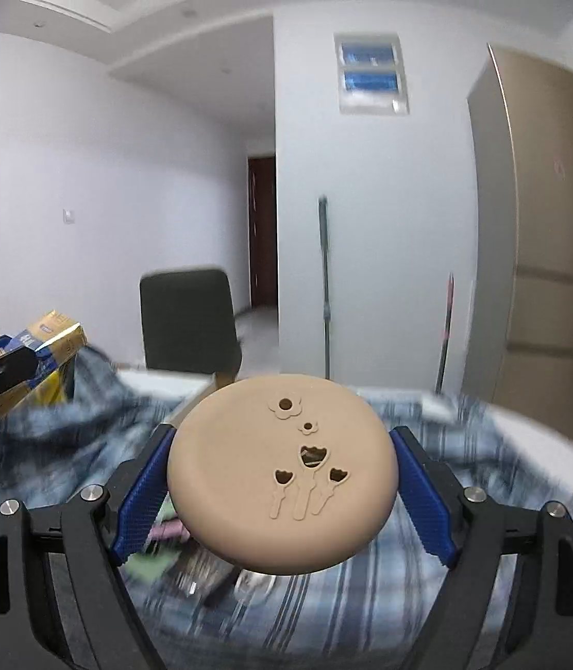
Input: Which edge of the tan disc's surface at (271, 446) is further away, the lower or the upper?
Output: the upper edge
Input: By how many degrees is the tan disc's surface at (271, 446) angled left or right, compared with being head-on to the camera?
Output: 0°
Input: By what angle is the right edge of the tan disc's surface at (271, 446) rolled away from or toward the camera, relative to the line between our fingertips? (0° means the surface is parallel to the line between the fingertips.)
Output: away from the camera by 1°
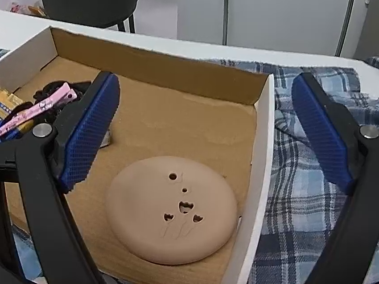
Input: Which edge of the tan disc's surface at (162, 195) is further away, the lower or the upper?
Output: the upper edge
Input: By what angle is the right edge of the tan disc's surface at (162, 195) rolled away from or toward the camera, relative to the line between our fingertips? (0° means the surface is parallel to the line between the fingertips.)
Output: away from the camera by 2°
